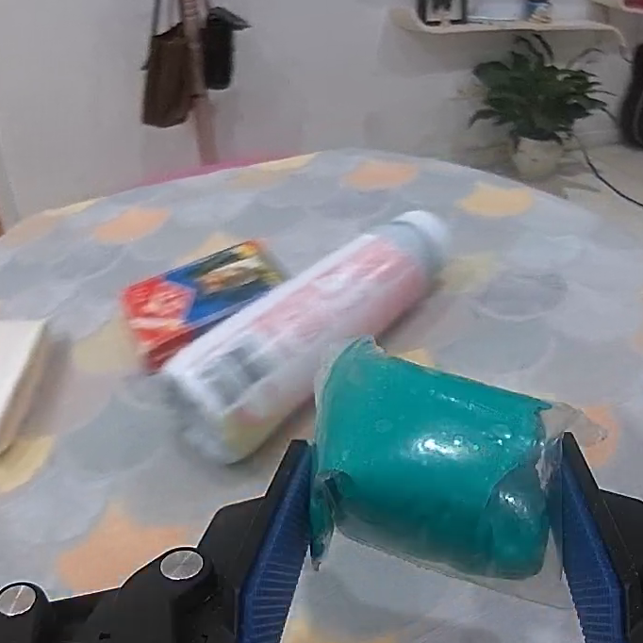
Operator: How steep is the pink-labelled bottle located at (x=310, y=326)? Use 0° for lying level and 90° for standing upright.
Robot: 2 deg
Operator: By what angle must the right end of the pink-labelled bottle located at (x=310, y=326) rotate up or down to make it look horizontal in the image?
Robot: Turn it 38 deg down
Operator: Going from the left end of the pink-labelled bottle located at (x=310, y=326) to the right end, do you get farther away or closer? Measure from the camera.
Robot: Farther away
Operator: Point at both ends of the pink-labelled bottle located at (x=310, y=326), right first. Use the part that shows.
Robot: (x=444, y=222) and (x=180, y=432)
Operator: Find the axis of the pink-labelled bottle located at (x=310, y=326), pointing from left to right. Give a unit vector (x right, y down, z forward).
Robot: [0.65, -0.51, 0.56]
